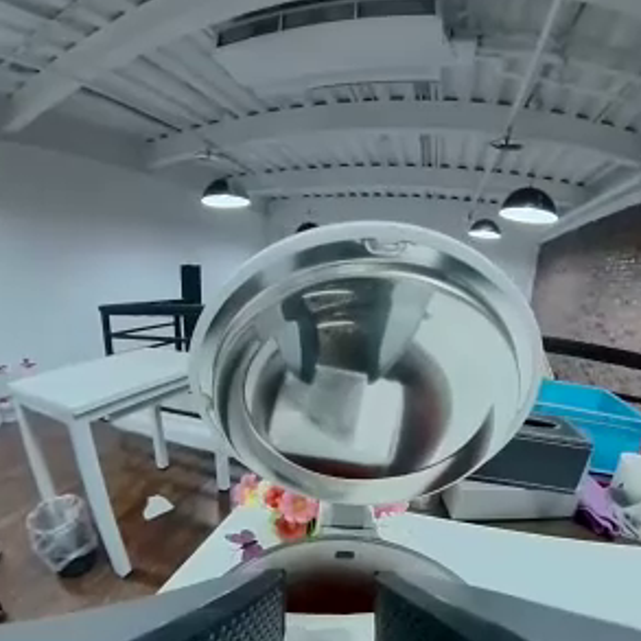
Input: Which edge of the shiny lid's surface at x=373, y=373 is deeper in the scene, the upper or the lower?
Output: lower
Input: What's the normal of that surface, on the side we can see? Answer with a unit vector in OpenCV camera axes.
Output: x=-0.08, y=0.45, z=-0.89
